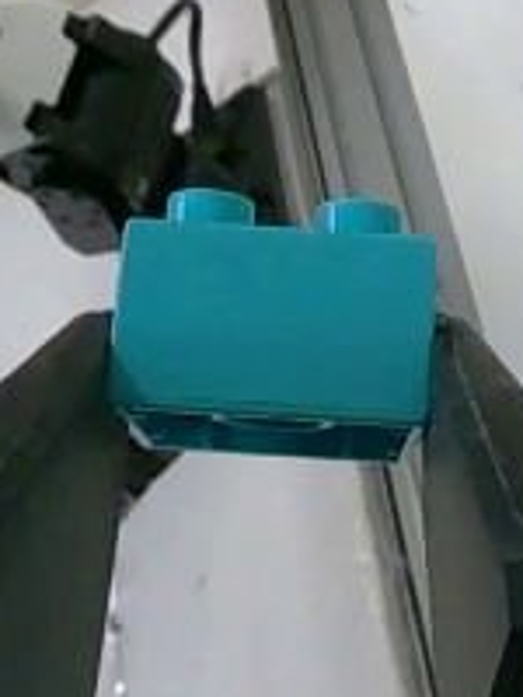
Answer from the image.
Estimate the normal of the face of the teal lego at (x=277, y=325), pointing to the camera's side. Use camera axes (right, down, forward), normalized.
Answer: (-0.04, -0.11, -0.99)
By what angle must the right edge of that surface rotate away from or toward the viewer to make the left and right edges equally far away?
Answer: Turn it away from the viewer by 1 deg
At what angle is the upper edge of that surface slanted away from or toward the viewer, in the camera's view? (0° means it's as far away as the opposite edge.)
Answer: Away by 7 deg
